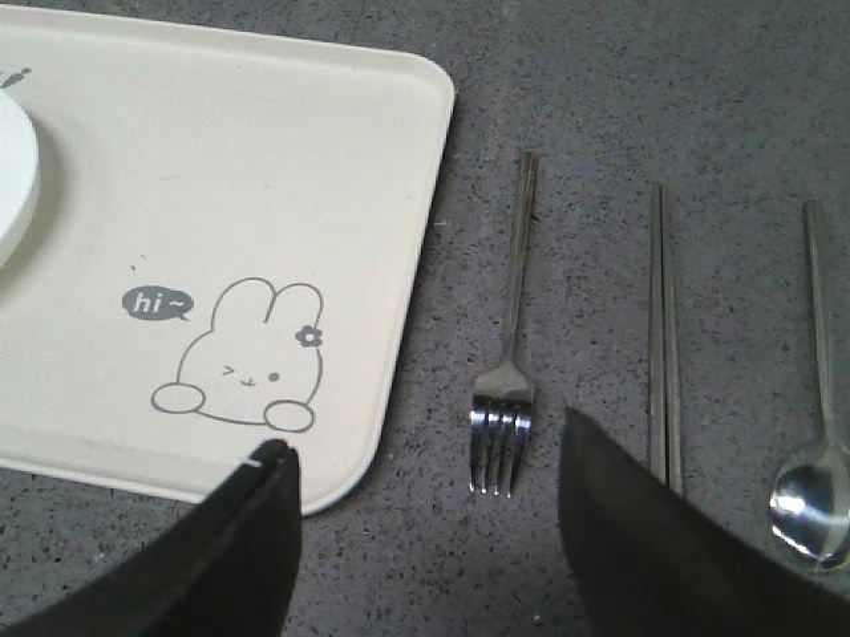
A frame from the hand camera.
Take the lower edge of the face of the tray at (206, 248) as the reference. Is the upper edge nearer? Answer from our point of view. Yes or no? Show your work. Normal (right, down, forward): (0.01, -0.53, -0.85)
Result: No
